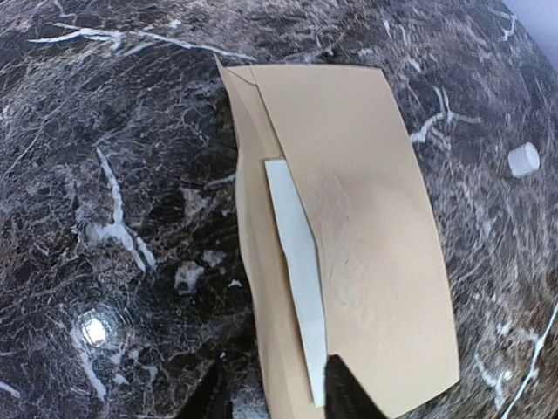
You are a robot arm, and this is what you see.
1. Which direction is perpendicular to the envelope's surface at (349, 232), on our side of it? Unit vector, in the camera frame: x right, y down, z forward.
[0.22, -0.24, -0.95]
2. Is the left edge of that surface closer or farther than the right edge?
closer
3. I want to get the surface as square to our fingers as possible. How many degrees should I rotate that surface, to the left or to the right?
turn it left by 15 degrees
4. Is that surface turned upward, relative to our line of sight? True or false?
true
